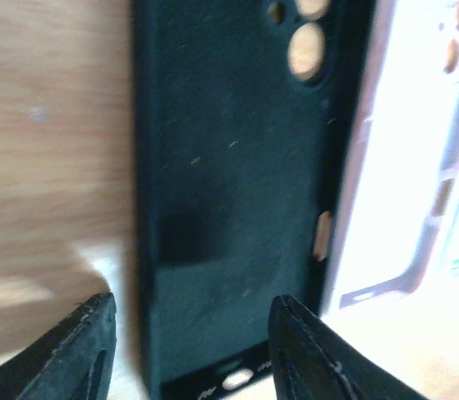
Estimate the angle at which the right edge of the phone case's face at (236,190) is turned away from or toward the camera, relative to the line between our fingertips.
away by 28°

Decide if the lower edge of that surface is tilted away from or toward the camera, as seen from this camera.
away

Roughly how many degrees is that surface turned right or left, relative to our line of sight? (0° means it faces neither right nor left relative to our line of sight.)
right by 37°

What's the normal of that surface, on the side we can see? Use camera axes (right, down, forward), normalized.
[0.56, 0.28, -0.78]

